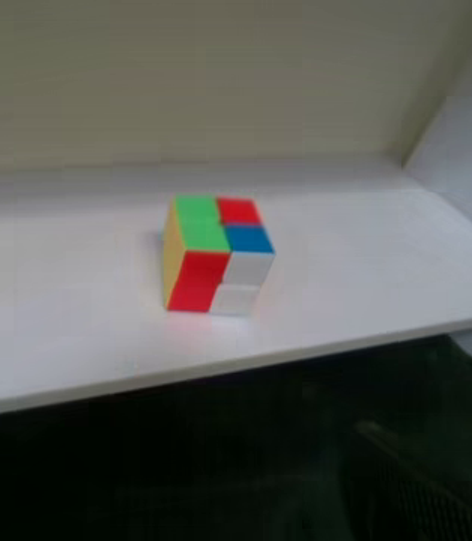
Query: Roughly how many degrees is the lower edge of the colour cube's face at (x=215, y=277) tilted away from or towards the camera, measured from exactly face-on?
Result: away from the camera by 46°
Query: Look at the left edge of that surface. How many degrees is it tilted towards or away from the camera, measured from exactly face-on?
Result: towards the camera by 13°
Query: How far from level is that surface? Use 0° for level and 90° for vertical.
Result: 89°
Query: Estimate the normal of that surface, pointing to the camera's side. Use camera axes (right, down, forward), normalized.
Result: x=0.19, y=0.70, z=-0.69
